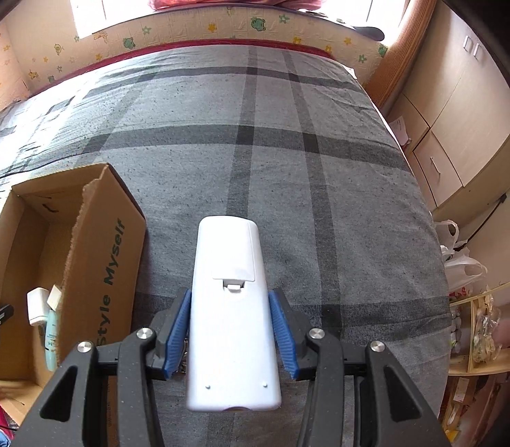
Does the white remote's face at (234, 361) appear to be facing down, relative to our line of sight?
no
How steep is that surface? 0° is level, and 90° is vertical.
27°
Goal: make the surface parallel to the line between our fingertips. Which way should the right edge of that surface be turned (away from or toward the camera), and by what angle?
turn it toward the camera by 4°
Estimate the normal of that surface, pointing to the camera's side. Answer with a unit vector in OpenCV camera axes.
(0.14, -0.80, -0.58)
